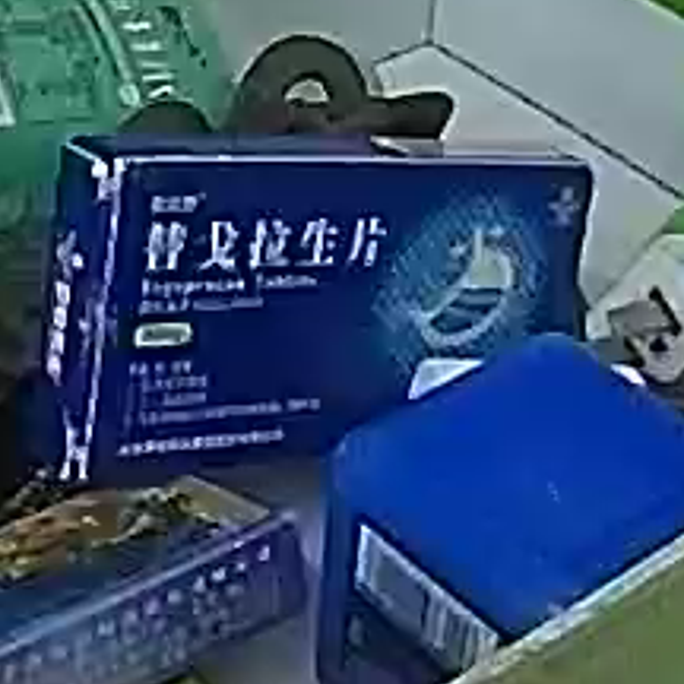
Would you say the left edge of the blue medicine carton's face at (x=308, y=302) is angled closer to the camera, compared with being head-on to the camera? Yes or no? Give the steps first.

Normal (right, down, forward): x=0.59, y=0.32, z=-0.74
Result: Yes.

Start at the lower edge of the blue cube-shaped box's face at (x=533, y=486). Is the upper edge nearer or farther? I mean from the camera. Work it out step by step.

Normal (right, down, forward): x=0.03, y=-0.76, z=-0.65
Result: Farther.

